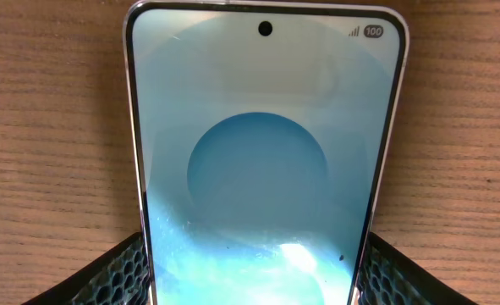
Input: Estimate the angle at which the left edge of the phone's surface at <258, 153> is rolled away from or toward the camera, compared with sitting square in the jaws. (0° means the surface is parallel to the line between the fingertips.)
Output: Away by 1 degree.
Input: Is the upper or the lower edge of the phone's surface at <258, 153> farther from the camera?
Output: Lower.
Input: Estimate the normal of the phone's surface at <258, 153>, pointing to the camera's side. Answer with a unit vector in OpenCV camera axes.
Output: x=-0.02, y=0.30, z=-0.95
